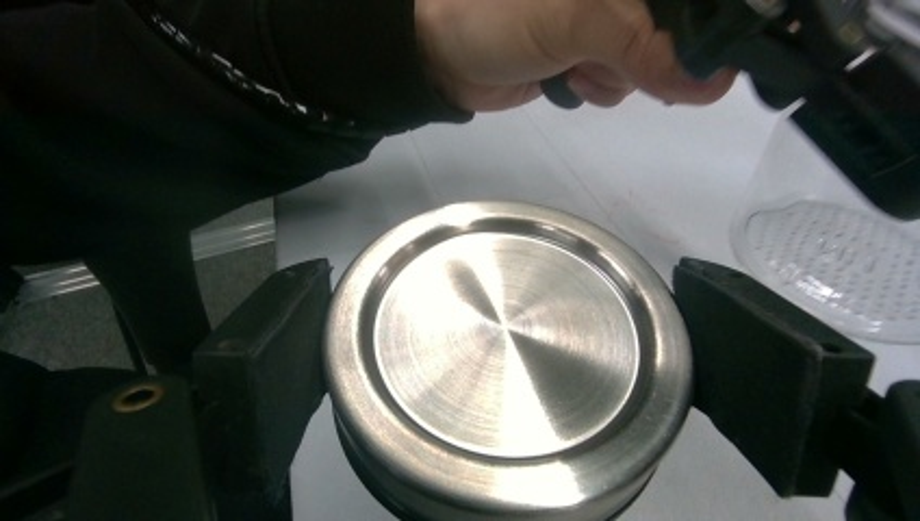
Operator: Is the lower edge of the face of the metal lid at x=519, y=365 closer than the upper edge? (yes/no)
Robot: yes
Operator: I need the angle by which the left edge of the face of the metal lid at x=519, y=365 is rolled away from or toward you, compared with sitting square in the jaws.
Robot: 3 degrees away from me
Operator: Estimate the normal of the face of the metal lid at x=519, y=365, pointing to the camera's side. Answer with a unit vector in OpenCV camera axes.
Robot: x=-0.04, y=-0.61, z=-0.79
